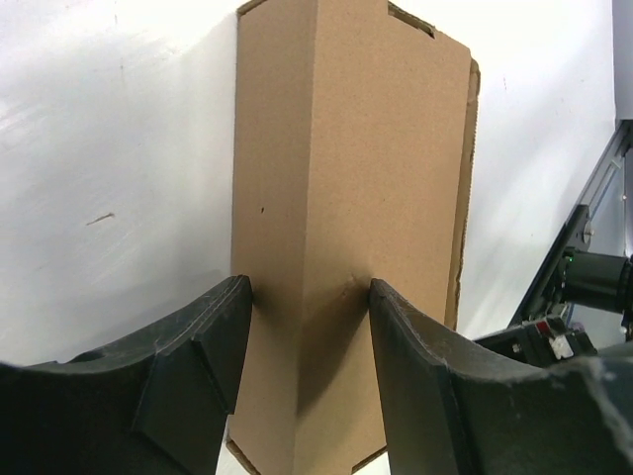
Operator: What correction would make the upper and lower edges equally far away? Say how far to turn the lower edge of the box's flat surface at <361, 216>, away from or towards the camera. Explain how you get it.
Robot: Normal (right, down, forward): x=0.63, y=0.12, z=-0.76
Result: turn it towards the camera by 7 degrees
